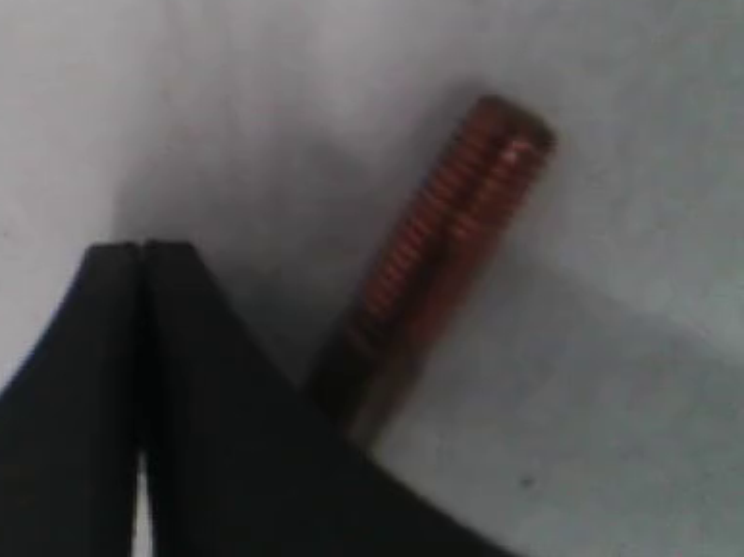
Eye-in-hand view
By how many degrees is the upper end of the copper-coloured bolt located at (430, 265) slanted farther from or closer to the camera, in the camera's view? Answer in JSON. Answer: {"direction": "closer", "degrees": 21}
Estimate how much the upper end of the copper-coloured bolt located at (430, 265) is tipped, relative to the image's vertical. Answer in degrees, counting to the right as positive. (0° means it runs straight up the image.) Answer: 30
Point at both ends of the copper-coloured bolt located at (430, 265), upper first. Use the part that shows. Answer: (522, 108) and (337, 424)
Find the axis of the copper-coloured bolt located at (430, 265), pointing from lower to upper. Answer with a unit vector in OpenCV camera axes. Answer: x=0.47, y=-0.80, z=-0.38
